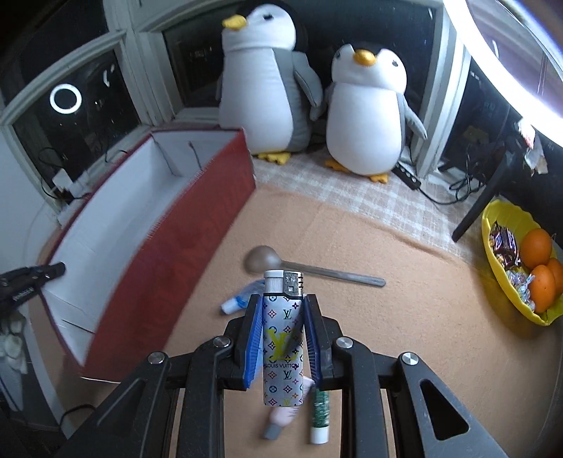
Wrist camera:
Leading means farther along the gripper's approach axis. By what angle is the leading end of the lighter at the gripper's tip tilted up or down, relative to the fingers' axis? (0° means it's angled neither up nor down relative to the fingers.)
up by 58°
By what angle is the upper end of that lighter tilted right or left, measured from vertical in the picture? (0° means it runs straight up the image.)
left by 1°
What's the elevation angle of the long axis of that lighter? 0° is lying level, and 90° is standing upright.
15°
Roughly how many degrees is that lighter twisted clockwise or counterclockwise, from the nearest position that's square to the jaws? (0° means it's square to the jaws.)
counterclockwise by 1°
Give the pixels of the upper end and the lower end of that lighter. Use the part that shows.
column 282, row 270 and column 283, row 406
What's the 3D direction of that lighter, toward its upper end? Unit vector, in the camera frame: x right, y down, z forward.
(-0.01, -0.93, 0.36)
